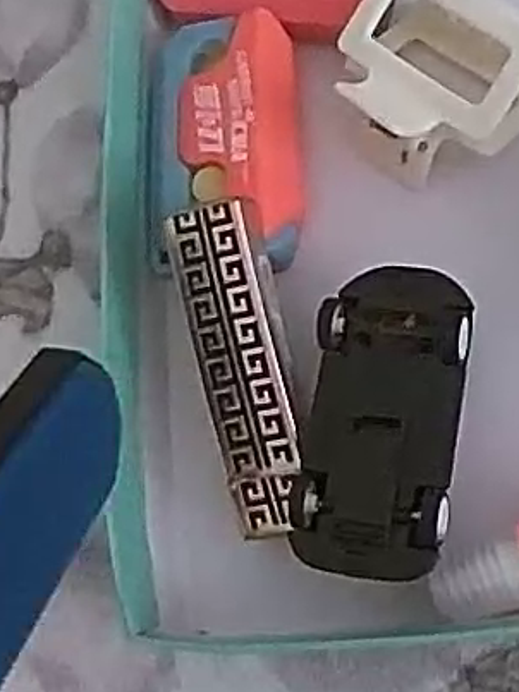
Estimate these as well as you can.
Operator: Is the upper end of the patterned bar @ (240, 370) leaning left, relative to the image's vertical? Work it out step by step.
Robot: Ends: upper (207, 201); lower (279, 537)
Result: yes
